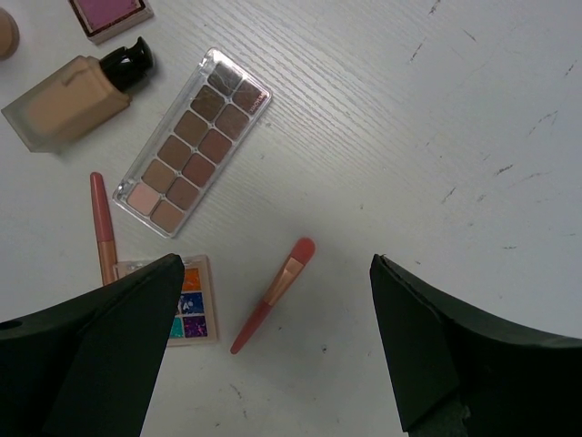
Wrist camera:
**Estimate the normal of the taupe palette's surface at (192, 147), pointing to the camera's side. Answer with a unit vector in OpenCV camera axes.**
(-0.01, 0.17, -0.99)

